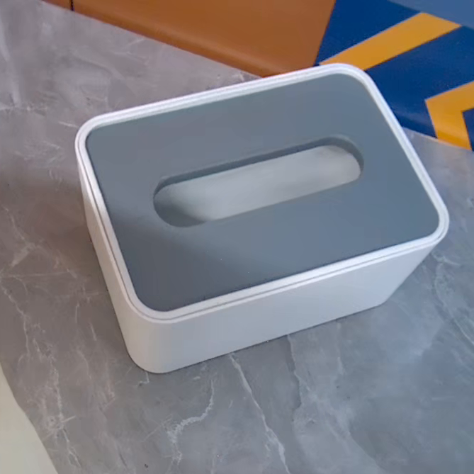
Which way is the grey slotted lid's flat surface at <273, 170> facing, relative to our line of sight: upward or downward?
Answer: Up
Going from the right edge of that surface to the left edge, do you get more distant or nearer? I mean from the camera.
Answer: Nearer
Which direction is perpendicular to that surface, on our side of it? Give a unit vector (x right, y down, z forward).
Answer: [0.17, -0.61, -0.77]
